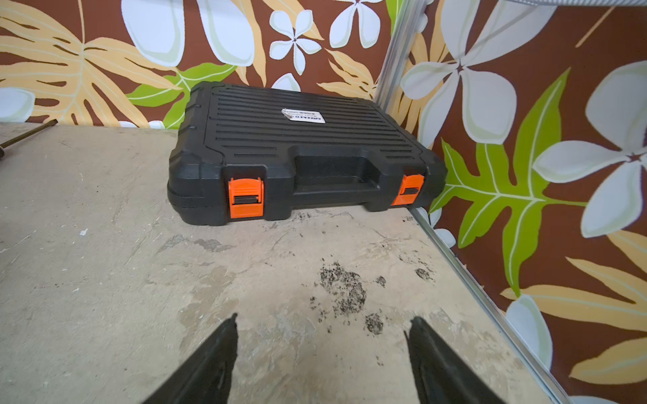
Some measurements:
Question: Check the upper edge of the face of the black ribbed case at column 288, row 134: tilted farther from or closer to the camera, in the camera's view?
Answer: farther

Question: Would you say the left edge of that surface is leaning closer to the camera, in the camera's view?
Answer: yes

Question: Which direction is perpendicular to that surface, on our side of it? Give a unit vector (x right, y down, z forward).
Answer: x=0.20, y=-0.76, z=-0.62

